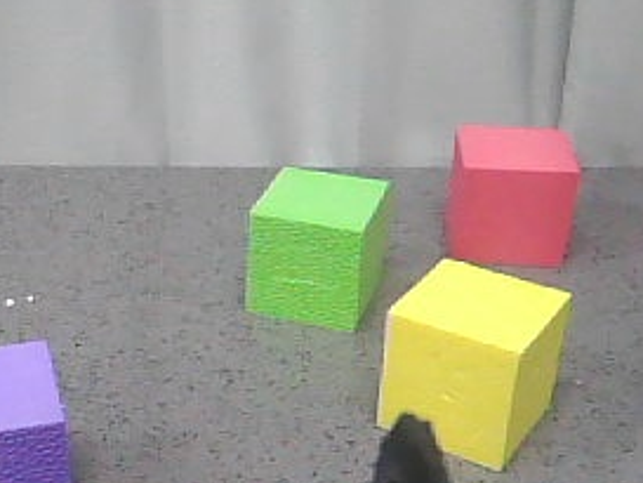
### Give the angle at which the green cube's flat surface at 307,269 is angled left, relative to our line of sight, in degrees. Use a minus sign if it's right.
18

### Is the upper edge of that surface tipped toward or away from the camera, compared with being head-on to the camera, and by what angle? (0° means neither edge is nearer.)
toward by 30°

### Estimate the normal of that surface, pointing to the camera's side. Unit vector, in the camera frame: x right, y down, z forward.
[-0.27, 0.46, -0.85]

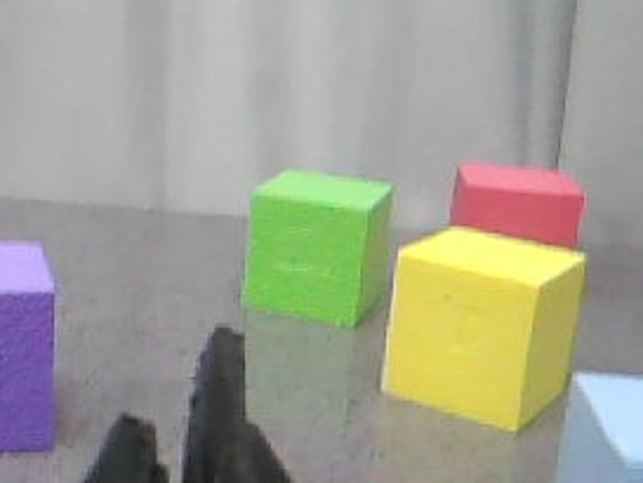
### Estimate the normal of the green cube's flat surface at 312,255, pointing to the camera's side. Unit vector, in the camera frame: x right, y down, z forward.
[-0.25, 0.24, -0.94]

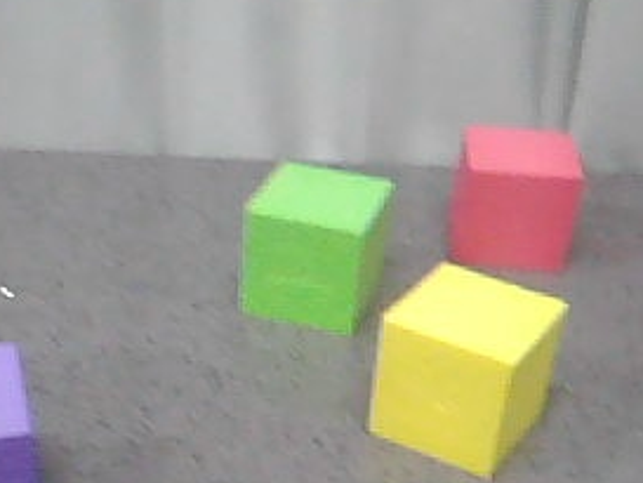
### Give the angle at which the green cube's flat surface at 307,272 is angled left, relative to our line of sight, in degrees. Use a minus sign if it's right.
20

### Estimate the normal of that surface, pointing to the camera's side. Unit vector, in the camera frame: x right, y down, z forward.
[-0.29, 0.46, -0.84]

